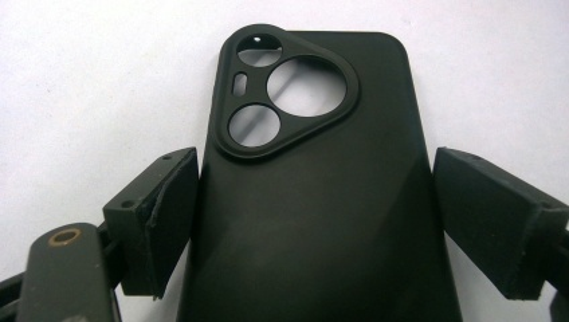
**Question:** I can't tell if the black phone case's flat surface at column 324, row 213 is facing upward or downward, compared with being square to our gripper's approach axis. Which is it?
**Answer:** Upward.

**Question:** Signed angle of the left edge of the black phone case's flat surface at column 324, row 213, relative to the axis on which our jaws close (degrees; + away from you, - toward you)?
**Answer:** 0

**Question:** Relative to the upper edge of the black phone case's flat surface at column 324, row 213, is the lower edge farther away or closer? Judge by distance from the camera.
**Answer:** Closer.

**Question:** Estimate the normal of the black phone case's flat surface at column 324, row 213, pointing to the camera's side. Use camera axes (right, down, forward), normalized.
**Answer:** [0.00, -0.42, -0.91]

